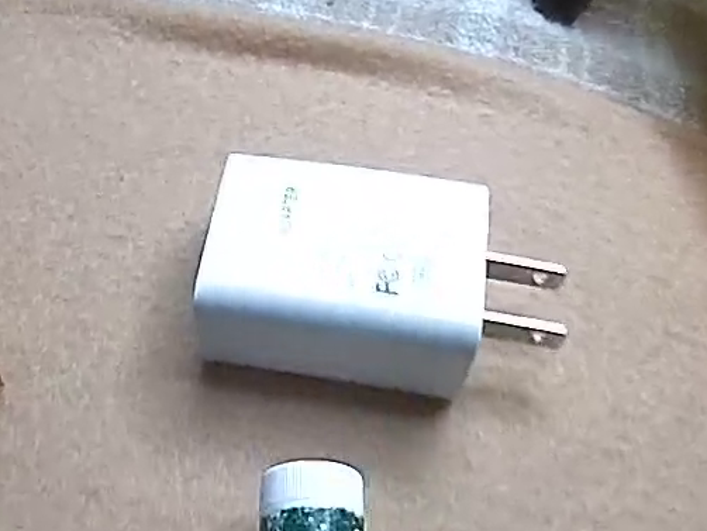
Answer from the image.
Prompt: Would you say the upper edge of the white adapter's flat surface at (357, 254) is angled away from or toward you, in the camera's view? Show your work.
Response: Normal (right, down, forward): [0.07, -0.57, -0.82]
Result: away

